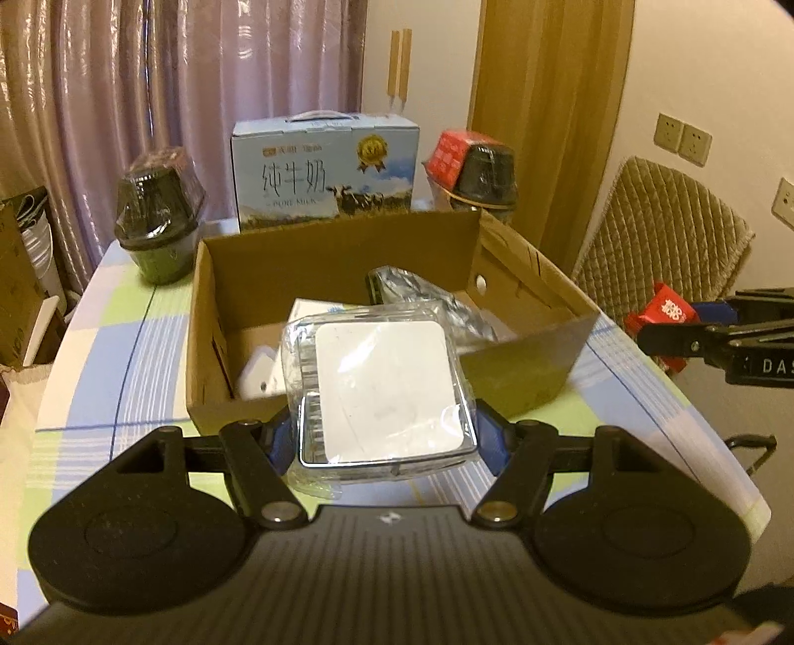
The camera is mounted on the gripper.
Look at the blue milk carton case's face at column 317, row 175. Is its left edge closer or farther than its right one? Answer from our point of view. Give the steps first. Normal (right, down, forward): x=0.34, y=0.63, z=-0.70
Result: Closer
